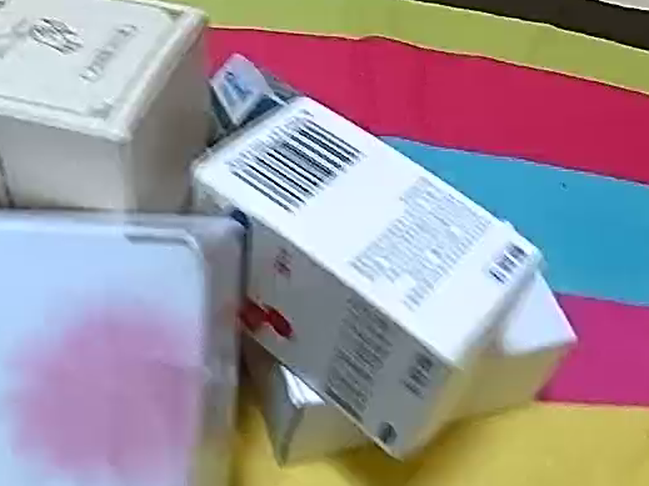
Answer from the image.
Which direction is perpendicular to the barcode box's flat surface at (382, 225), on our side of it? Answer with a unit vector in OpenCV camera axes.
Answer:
[0.12, -0.64, -0.76]
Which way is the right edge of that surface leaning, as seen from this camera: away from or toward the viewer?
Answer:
Away
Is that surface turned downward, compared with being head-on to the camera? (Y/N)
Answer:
N
